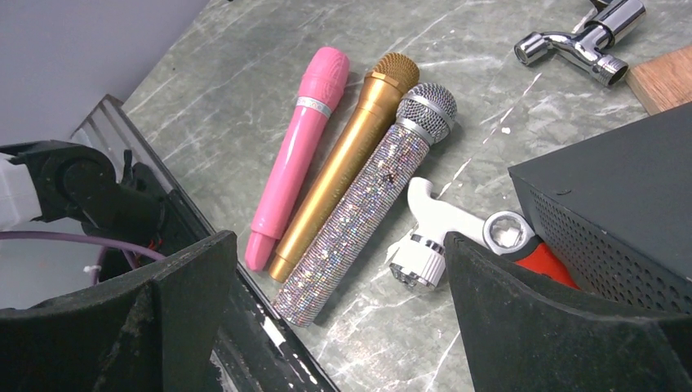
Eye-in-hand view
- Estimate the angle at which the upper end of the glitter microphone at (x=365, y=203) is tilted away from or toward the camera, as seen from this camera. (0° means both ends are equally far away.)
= 2° away
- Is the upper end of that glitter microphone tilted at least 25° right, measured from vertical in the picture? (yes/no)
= yes
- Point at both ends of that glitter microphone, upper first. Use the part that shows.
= (x=443, y=87) and (x=287, y=320)
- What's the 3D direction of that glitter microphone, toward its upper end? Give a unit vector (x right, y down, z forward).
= [0.56, -0.83, 0.01]
